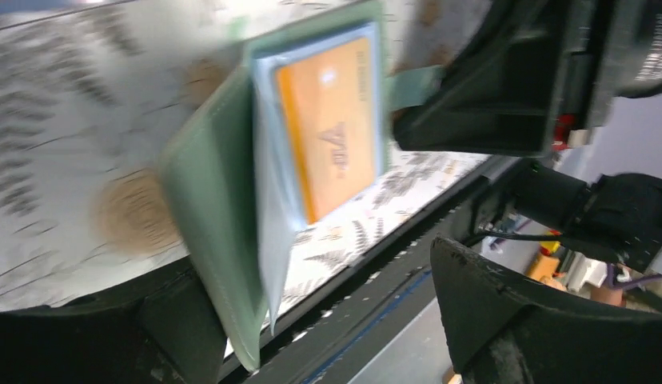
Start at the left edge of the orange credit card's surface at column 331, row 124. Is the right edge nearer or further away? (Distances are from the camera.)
Further away.

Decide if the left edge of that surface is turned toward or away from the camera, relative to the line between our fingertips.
Toward.

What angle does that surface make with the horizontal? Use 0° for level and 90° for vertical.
8°.

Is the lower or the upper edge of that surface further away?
Lower.

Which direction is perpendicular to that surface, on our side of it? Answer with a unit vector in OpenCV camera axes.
[0.72, 0.30, -0.63]

